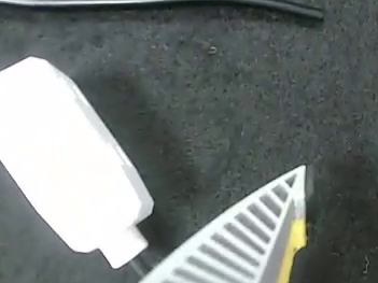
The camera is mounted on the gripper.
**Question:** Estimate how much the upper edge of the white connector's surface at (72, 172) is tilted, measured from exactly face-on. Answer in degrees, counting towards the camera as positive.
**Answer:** -3

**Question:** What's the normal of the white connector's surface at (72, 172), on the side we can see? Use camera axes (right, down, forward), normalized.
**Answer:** (0.03, -0.11, -0.99)

